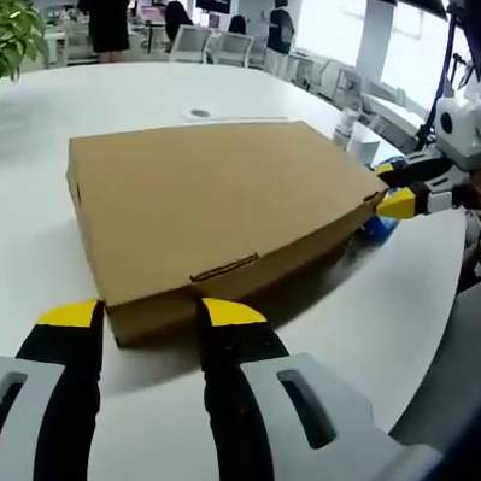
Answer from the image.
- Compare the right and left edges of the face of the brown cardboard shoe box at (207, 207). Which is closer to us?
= left
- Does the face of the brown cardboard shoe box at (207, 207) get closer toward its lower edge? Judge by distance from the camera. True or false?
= true
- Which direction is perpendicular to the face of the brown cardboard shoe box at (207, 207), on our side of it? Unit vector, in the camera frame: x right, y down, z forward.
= [0.30, -0.63, -0.72]
